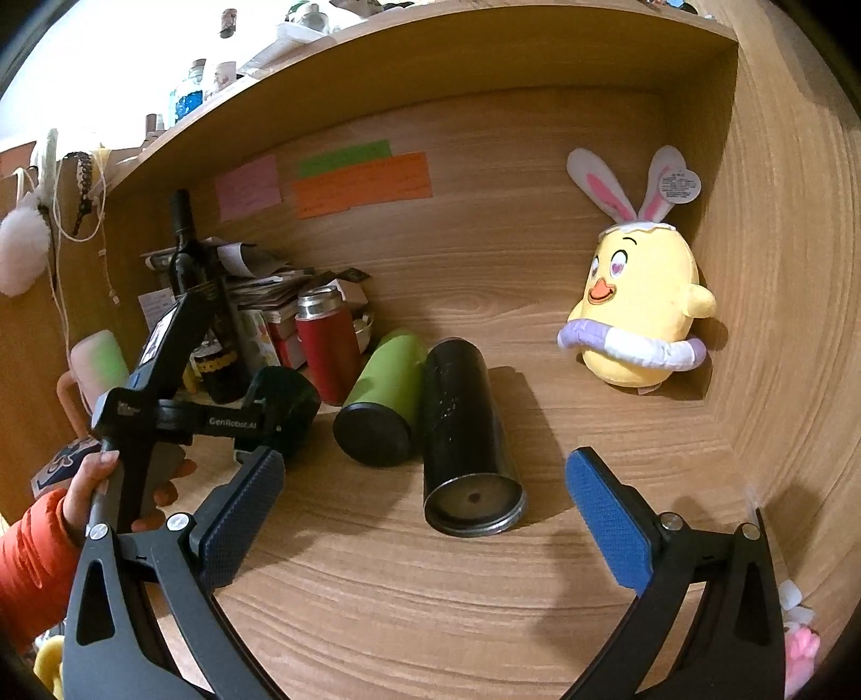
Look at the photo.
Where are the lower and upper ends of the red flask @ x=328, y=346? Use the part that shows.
x=341, y=404 and x=318, y=288
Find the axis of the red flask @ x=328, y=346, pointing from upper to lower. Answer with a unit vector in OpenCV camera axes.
[0.09, 0.94, 0.34]
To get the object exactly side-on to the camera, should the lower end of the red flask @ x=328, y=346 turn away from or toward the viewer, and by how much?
Turn it 17 degrees toward the viewer
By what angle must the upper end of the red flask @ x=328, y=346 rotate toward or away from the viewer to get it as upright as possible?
Turn it 4 degrees toward the viewer
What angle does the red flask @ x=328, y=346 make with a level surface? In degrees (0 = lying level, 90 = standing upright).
85 degrees
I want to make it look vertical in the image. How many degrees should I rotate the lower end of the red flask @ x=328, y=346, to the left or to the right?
Turn it 11 degrees left
